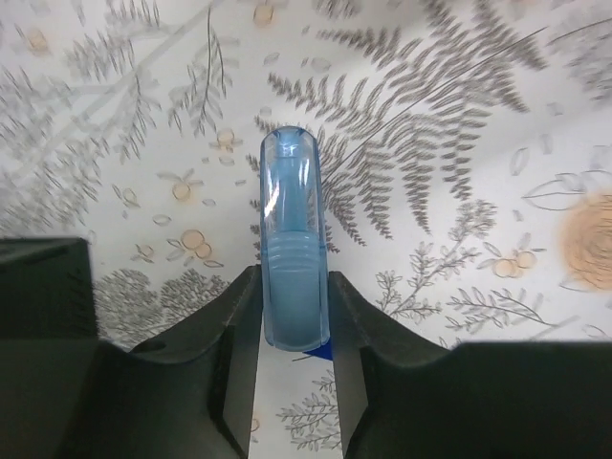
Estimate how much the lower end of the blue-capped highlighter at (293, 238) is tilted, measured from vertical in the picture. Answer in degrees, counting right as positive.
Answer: 2
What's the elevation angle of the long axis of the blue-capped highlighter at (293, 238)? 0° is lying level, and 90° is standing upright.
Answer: 1°
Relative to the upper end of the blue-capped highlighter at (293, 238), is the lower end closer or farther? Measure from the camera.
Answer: farther
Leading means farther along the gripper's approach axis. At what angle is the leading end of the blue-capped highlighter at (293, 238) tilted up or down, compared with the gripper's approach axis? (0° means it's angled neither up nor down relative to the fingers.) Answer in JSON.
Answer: {"direction": "up", "degrees": 49}
